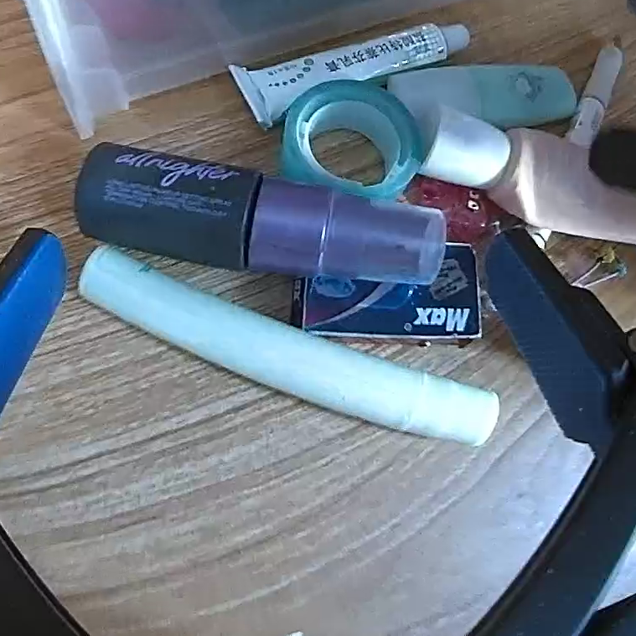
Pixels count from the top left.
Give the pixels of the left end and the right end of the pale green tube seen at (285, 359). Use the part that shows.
(84, 265) and (496, 424)

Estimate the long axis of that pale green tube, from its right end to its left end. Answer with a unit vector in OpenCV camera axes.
x=-0.93, y=-0.37, z=-0.07

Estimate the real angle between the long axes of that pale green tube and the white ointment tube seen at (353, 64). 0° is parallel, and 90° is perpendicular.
42°

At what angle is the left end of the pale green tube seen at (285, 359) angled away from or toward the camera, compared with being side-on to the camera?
3° toward

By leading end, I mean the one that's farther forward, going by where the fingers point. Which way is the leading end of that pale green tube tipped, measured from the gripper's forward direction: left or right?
left

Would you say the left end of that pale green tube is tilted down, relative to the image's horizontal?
no

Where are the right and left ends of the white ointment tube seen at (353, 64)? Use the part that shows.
(469, 32) and (236, 96)

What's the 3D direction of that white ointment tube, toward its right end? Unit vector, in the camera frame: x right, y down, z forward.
x=0.92, y=-0.35, z=0.16

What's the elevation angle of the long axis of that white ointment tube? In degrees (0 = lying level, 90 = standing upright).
3°

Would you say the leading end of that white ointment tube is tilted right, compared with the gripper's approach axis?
yes

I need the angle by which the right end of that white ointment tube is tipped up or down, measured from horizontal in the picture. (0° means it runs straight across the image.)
15° up

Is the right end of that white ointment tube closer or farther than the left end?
farther

